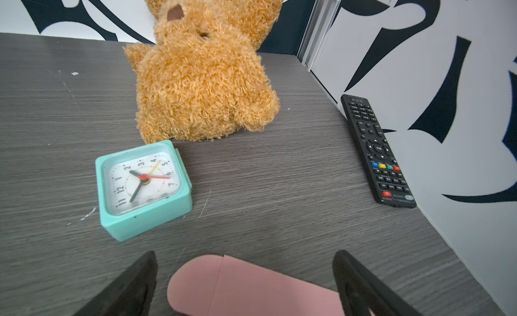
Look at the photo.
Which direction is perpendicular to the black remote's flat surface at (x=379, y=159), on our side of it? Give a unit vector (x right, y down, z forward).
x=0.18, y=-0.56, z=-0.81
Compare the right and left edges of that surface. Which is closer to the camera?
the left edge
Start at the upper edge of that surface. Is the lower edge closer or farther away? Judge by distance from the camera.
closer
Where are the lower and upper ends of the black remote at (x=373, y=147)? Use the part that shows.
(x=400, y=210) and (x=350, y=90)
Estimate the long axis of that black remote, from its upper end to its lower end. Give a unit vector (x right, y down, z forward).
x=-0.02, y=0.82, z=-0.57
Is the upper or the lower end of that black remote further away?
the upper end
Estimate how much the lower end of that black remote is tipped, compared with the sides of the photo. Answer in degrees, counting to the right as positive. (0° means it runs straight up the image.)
23
